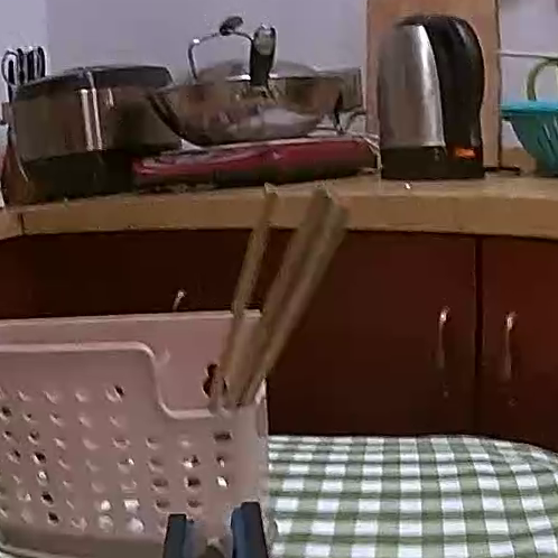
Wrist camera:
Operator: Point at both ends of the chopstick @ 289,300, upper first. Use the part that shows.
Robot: 338,195 and 239,406
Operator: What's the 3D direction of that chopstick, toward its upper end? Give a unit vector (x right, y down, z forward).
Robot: (0.34, -0.77, -0.54)
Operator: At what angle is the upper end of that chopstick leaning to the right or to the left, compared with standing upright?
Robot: 26 deg to the right
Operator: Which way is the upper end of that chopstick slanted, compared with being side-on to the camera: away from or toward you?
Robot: toward me
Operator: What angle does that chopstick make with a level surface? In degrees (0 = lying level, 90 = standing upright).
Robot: 56 deg
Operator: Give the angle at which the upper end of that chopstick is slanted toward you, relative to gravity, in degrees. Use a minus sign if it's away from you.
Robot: 26
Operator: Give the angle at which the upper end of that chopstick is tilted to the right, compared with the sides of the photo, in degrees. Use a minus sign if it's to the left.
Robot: 25
